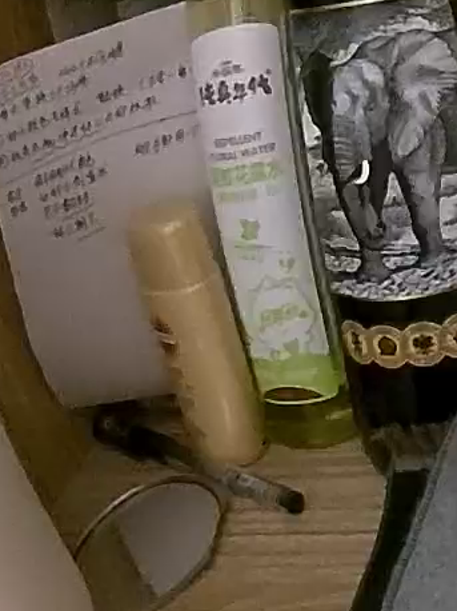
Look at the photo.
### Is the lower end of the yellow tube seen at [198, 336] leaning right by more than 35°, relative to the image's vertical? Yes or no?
No

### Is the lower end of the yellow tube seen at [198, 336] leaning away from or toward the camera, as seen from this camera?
Away from the camera

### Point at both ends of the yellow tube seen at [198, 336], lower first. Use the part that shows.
[244, 466] and [162, 205]

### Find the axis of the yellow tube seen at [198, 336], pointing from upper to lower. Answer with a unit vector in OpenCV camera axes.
[0.31, 0.88, 0.35]

